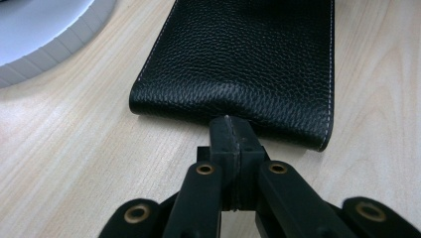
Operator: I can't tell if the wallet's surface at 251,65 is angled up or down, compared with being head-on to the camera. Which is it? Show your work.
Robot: Normal (right, down, forward): x=-0.05, y=-0.41, z=-0.91
Result: Up.
